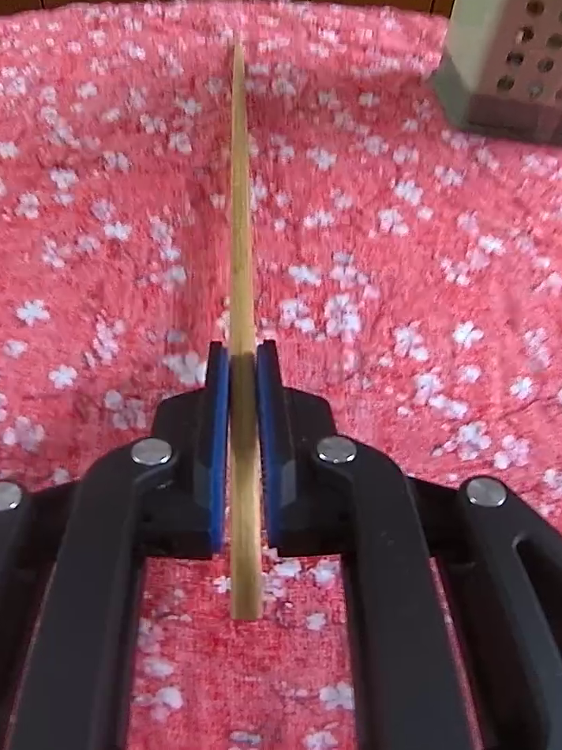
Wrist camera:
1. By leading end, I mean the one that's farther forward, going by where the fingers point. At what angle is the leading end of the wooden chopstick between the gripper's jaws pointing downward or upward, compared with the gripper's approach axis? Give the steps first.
Ends: upper <238, 43>; lower <246, 620>
Axis, lower to upper (right, down, forward): x=-0.06, y=-0.91, z=0.41
Fingers: x=-0.08, y=-0.52, z=0.85
Result: Upward by 34°.
